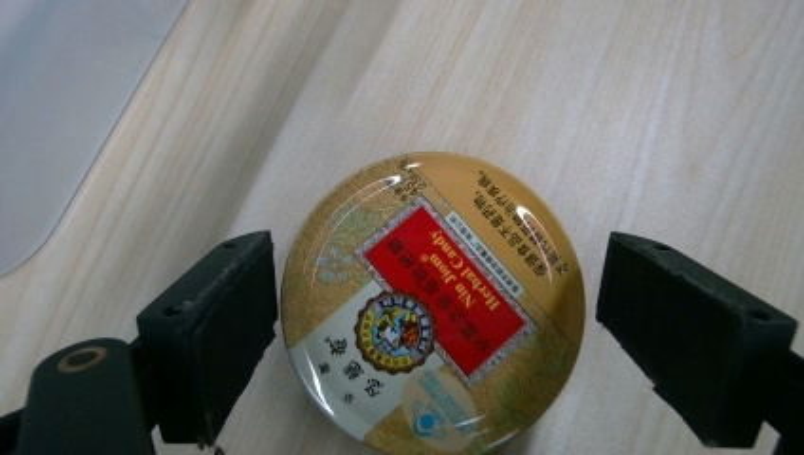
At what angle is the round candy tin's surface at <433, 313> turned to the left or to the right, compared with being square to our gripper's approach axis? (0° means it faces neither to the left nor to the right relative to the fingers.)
to the right by 2°
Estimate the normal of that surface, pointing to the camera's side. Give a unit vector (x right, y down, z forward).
(0.03, -0.15, -0.99)
